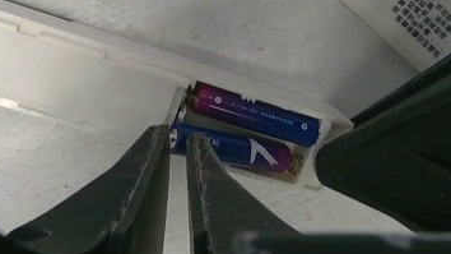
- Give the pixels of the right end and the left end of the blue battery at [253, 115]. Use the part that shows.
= [319, 136] and [189, 95]
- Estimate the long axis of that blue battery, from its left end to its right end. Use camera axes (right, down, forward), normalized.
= x=0.92, y=0.27, z=0.29
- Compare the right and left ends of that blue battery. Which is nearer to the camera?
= Left.
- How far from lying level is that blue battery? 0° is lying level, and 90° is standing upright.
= 1°.
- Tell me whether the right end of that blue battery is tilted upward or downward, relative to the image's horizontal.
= Down.
